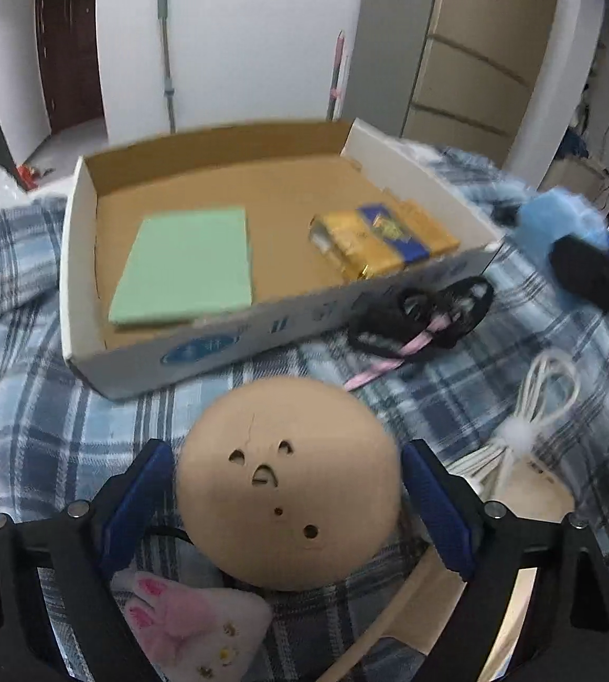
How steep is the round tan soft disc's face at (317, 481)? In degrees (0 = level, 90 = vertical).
6°.
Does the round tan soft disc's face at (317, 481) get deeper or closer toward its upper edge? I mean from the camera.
Deeper.
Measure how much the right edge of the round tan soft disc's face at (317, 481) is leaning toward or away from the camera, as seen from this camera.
Away from the camera by 6°.
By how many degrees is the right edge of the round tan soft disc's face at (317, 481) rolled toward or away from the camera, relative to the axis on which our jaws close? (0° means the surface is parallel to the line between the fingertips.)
0°.
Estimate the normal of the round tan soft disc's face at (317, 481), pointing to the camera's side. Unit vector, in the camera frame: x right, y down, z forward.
x=0.07, y=-0.58, z=-0.81
